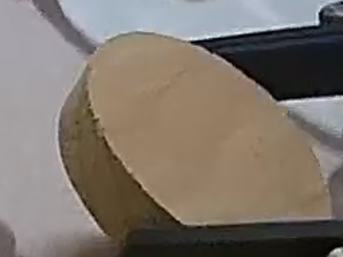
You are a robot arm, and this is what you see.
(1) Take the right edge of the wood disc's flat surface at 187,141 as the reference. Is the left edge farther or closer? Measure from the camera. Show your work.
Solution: Normal (right, down, forward): (0.41, -0.67, -0.61)
Result: Closer
